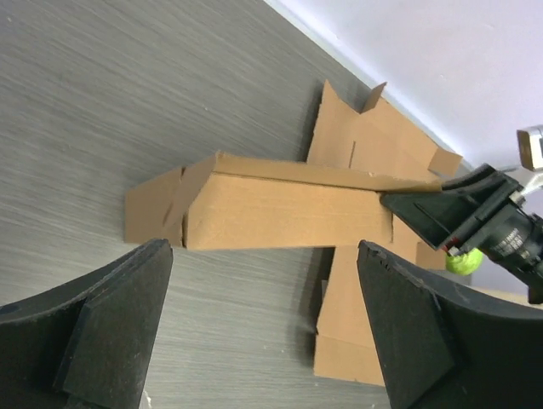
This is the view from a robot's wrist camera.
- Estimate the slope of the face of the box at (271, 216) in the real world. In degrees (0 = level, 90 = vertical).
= 2°
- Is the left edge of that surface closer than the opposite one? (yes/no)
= yes
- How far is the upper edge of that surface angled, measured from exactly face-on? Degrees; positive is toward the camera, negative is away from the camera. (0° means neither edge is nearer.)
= -2
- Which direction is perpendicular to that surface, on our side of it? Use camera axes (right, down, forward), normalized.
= [0.59, -0.05, -0.81]
